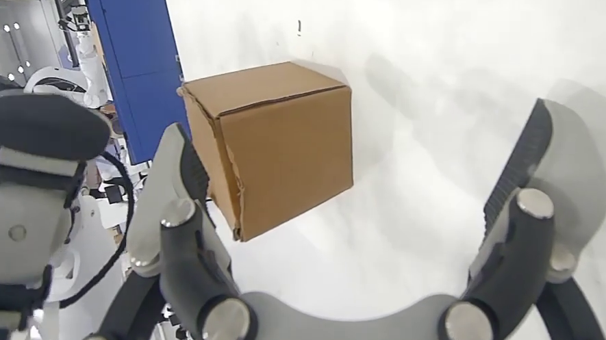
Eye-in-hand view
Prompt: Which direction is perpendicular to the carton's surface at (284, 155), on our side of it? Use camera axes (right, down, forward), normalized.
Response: x=0.50, y=0.41, z=-0.77

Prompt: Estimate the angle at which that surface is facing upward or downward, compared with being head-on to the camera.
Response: 25 degrees down.

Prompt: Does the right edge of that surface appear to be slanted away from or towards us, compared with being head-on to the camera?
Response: Away.

